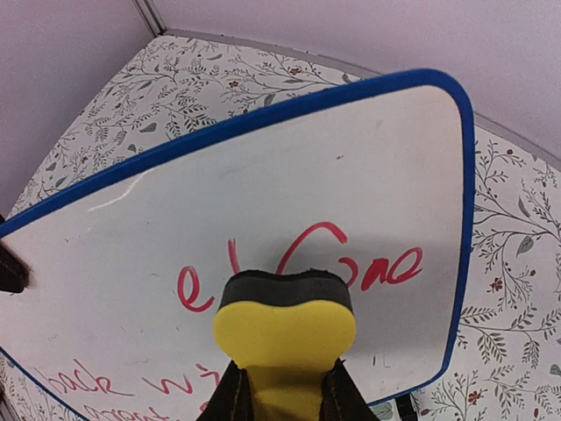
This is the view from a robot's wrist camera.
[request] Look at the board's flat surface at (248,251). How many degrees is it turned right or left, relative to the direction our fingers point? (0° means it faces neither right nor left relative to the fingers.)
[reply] 3 deg right
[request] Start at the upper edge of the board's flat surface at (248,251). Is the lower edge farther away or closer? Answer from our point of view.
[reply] Farther away
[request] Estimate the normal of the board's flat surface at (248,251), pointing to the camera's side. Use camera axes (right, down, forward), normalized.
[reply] (0.06, 0.39, -0.92)
